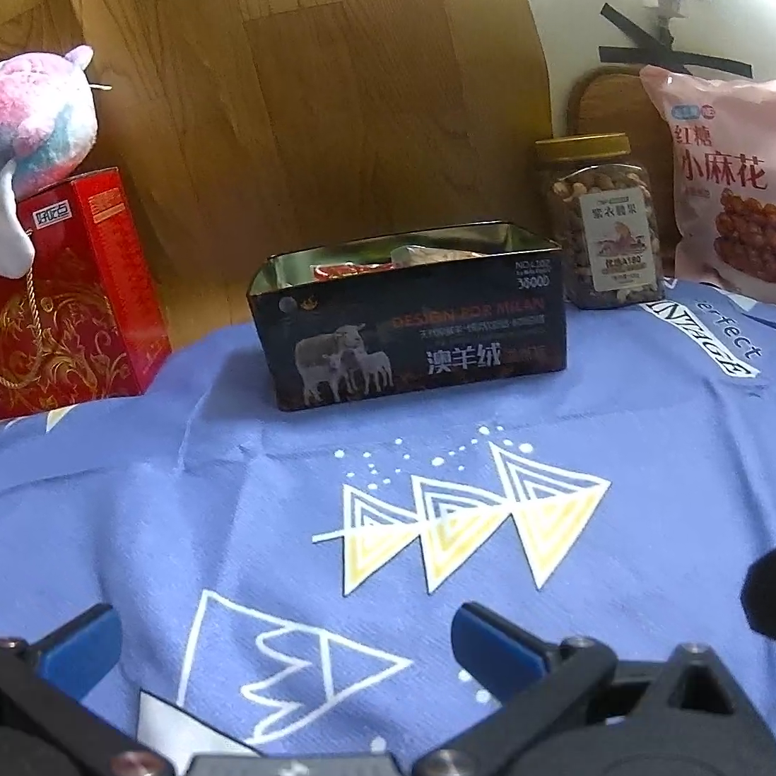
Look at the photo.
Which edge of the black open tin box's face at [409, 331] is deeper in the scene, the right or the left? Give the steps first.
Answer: Normal (right, down, forward): x=0.09, y=0.44, z=-0.89
Result: the right edge
